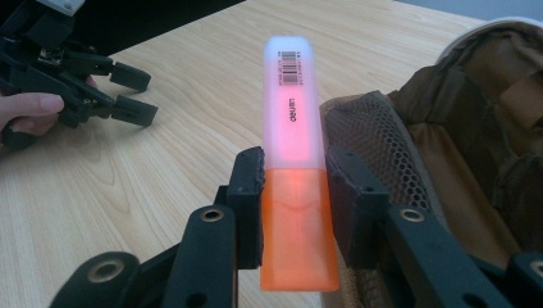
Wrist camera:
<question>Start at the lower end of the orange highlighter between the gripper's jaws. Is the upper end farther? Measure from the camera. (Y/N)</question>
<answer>Y</answer>
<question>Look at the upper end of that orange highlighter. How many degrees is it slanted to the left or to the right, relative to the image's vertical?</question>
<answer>to the left by 3°</answer>
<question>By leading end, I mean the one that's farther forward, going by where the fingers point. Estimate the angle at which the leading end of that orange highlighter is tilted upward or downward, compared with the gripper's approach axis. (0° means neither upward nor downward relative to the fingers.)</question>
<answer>upward by 43°</answer>
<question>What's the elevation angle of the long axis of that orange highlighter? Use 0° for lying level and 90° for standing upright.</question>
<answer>14°</answer>
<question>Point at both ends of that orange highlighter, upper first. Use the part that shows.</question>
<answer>(x=287, y=35) and (x=299, y=291)</answer>
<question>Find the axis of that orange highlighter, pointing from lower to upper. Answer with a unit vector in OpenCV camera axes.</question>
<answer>x=0.00, y=-0.87, z=0.48</answer>
